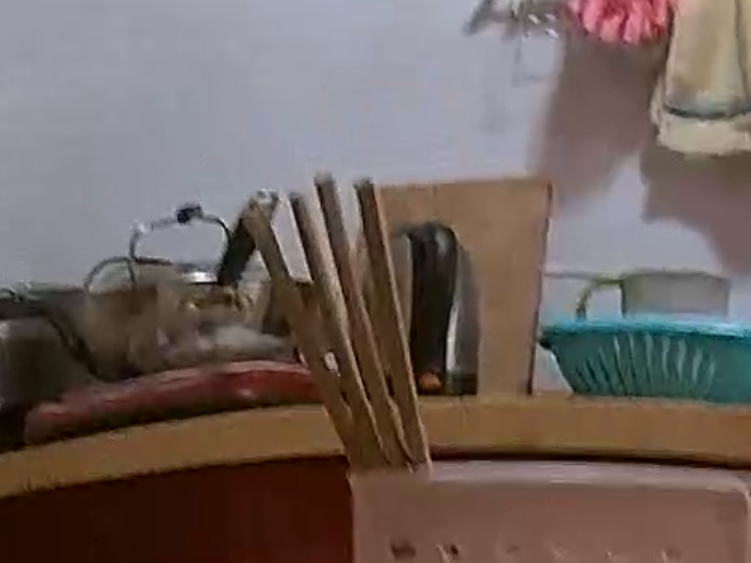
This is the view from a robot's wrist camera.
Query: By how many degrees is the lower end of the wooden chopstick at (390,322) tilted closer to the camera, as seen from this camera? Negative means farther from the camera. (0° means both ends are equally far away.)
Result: -11
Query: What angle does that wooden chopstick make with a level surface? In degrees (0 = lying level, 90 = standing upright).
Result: 67°
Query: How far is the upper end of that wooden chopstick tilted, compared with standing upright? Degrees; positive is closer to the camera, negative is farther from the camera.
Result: 19
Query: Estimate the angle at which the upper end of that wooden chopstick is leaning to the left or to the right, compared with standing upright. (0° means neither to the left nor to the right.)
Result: to the left by 13°
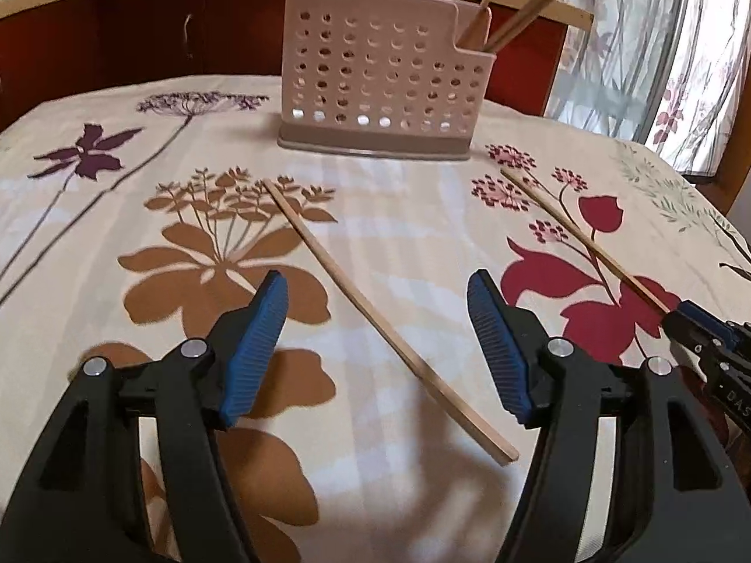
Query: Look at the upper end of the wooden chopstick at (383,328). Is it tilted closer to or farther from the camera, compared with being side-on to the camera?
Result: farther from the camera
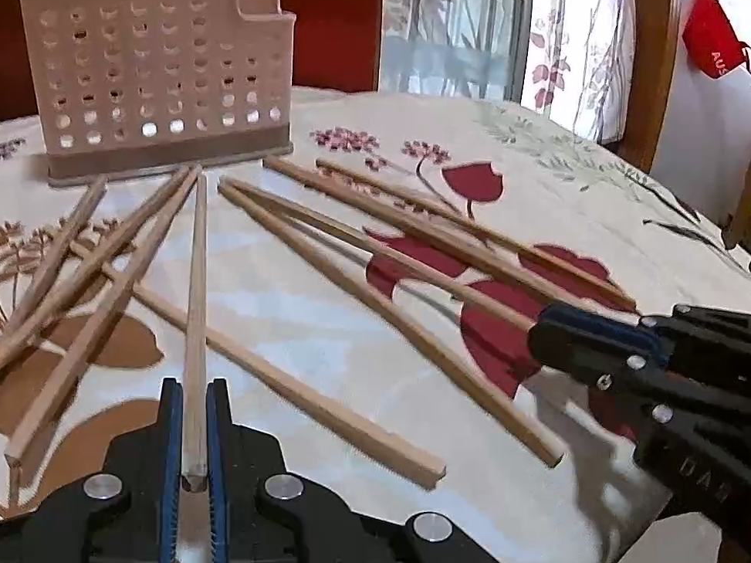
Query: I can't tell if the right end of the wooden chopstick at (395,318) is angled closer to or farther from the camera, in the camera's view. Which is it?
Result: closer to the camera
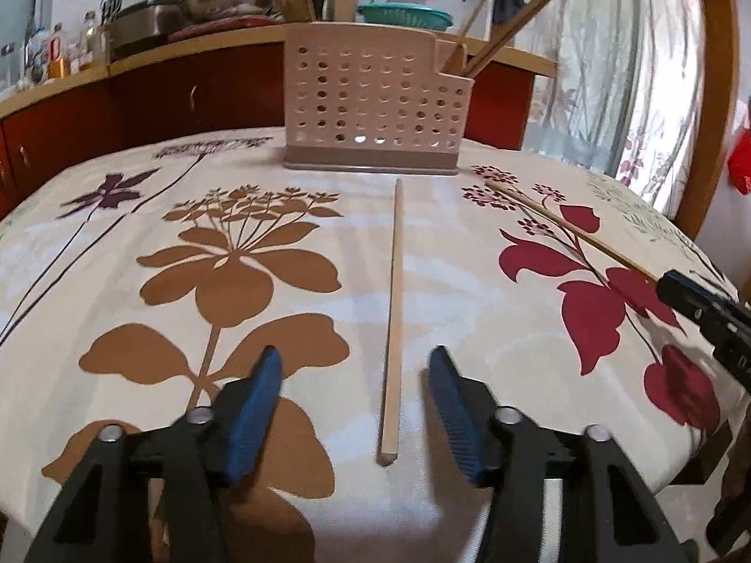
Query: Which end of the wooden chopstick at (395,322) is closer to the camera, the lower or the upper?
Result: the lower end
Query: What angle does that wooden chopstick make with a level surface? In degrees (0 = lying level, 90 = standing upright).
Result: 1°
